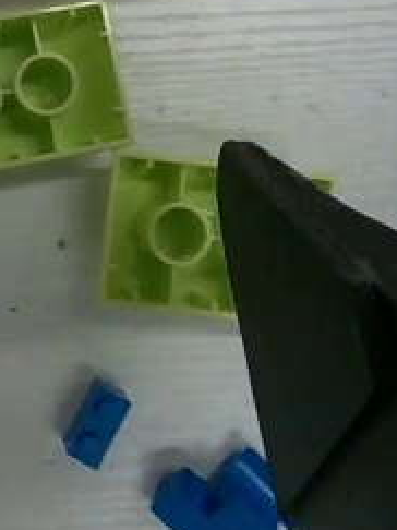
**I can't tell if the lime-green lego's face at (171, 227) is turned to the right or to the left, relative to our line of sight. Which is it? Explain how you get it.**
Normal (right, down, forward): [0.21, 0.20, -0.96]
Result: to the right

